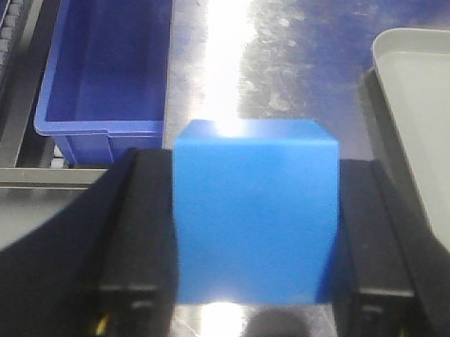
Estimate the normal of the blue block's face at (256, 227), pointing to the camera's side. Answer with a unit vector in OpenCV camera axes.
[0.00, 0.36, -0.93]
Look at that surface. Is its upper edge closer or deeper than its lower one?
Closer
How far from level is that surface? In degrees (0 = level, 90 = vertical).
54 deg
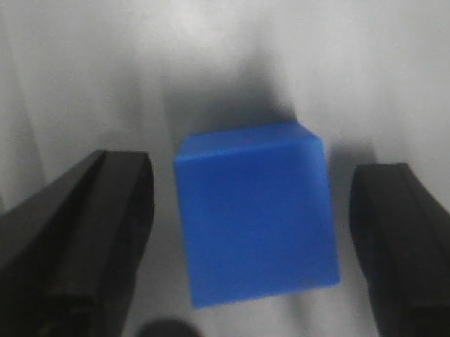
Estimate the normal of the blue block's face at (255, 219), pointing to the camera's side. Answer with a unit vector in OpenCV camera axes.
[0.01, 0.20, -0.98]
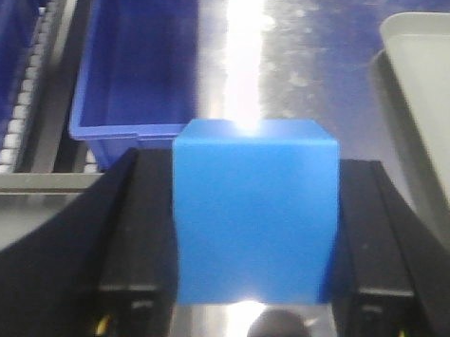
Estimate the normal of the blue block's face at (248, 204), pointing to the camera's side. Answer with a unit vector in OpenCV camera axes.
[-0.02, 0.50, -0.87]
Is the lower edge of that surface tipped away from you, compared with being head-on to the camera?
Yes
